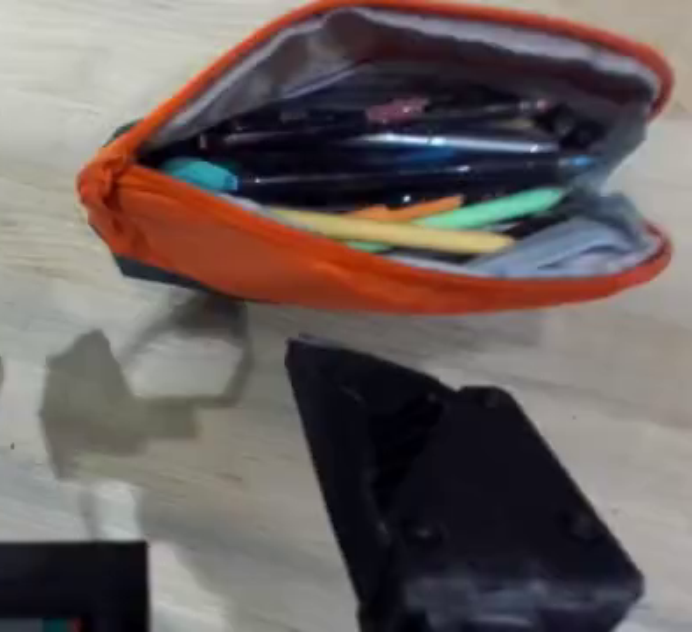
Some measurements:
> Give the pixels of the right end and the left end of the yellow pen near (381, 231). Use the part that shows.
(511, 249) and (264, 216)
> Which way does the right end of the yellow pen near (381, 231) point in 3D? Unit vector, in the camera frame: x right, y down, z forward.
[0.95, 0.14, 0.27]
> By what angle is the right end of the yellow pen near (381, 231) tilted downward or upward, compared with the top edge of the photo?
8° downward
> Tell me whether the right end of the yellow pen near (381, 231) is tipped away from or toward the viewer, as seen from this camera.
Away from the viewer
